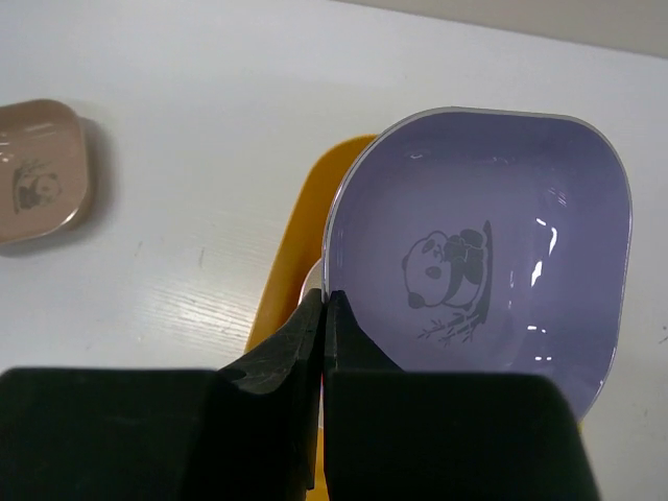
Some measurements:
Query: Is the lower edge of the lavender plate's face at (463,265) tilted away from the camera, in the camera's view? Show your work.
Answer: Normal (right, down, forward): [0.05, 0.11, -0.99]
Result: Yes
